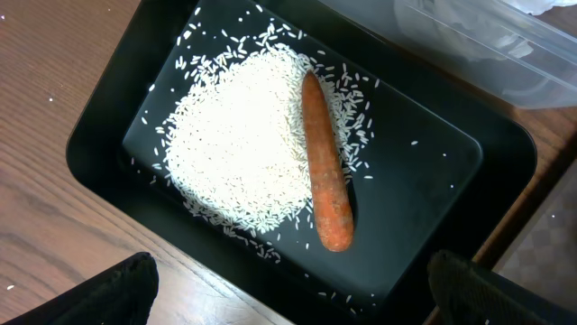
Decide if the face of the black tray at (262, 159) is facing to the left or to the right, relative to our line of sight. left
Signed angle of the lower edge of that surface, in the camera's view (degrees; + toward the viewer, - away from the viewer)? -4
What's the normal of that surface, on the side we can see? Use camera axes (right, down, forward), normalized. [-0.09, 0.07, -0.99]
